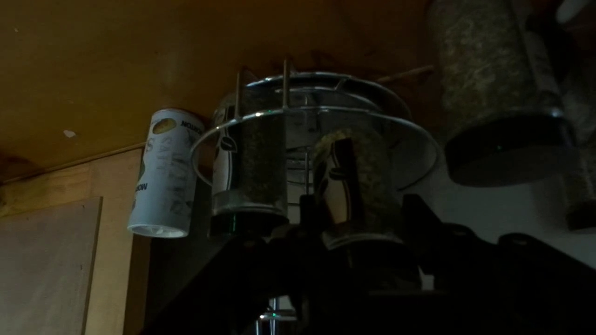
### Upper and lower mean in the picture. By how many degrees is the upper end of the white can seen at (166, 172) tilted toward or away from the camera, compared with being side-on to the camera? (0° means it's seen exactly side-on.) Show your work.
Ends: upper (173, 108); lower (160, 237)
Axis, lower to upper (right, down, forward): x=-0.04, y=-0.93, z=0.36
Result: Away by 20 degrees

